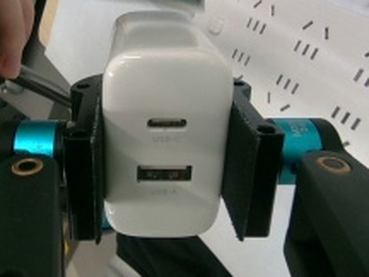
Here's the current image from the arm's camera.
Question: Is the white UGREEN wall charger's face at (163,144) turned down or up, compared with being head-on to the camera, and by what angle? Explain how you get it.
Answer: Normal (right, down, forward): x=0.14, y=0.42, z=-0.90
Result: down by 26 deg

